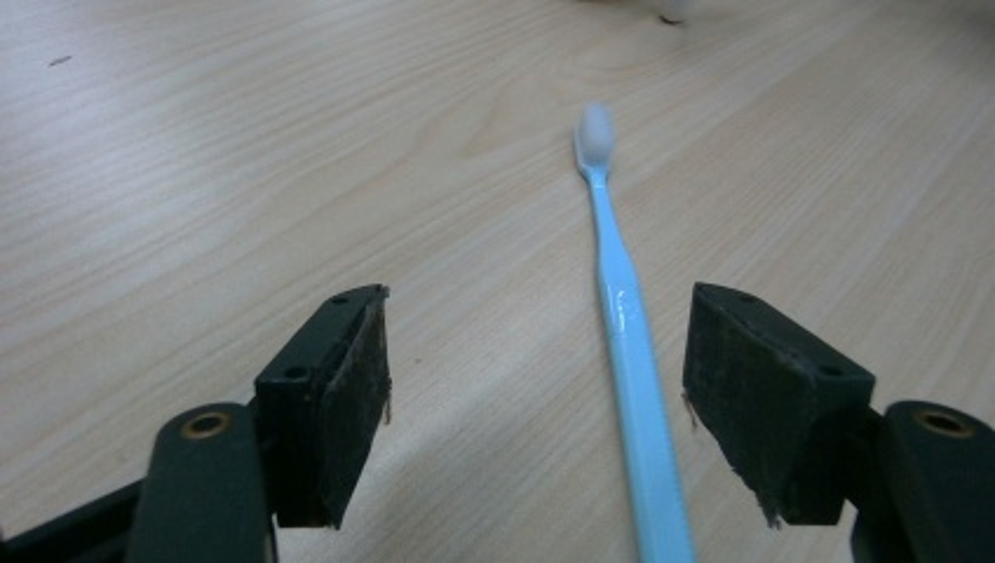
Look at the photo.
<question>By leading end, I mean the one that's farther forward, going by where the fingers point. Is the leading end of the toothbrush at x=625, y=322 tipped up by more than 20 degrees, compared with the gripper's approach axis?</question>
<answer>yes</answer>
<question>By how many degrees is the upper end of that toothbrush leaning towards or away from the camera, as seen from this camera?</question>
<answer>37 degrees away</answer>
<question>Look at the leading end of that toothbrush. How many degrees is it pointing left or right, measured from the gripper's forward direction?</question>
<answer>1 degree left</answer>
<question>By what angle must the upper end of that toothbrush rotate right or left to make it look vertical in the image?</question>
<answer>turn it 10 degrees right</answer>
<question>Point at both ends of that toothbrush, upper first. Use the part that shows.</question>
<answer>x=584, y=105 and x=669, y=562</answer>
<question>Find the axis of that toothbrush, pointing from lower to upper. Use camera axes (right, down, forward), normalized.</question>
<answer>(-0.01, -0.80, 0.59)</answer>
